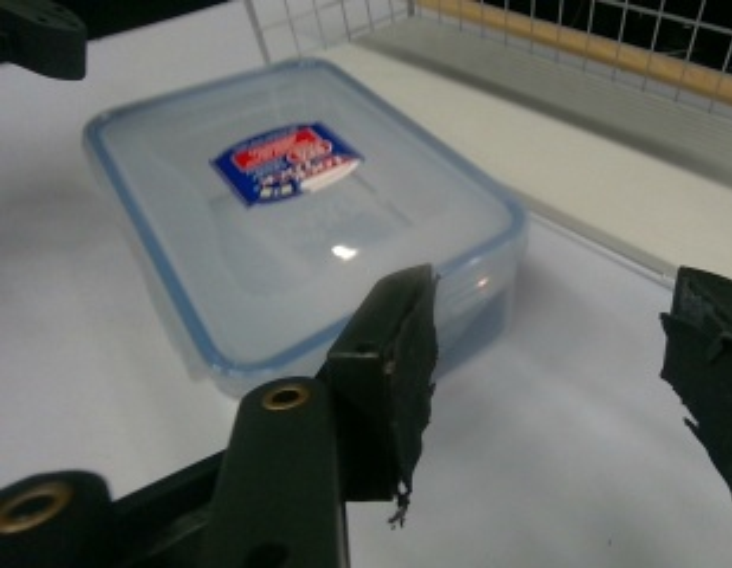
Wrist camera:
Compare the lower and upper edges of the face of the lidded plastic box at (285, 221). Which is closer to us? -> Lower
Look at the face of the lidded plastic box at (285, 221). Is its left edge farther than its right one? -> Yes
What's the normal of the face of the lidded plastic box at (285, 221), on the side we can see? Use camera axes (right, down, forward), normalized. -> x=-0.18, y=-0.66, z=-0.73
